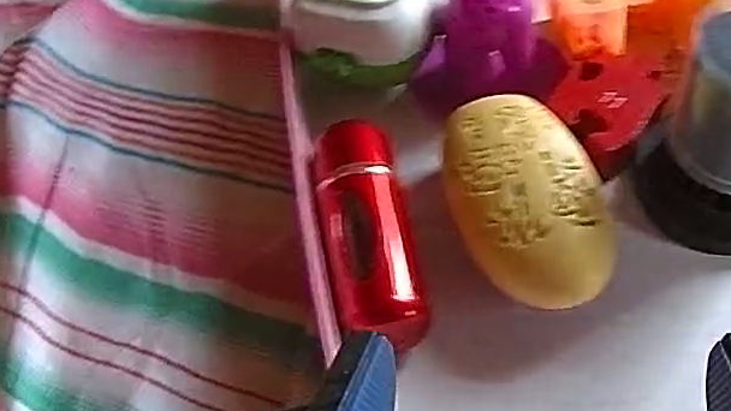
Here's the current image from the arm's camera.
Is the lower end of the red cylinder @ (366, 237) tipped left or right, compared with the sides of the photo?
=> right
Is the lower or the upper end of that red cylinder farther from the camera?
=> the upper end
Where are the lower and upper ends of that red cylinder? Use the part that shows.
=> (396, 353) and (340, 121)
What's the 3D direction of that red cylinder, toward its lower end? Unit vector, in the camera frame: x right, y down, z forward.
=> x=0.19, y=0.80, z=-0.57
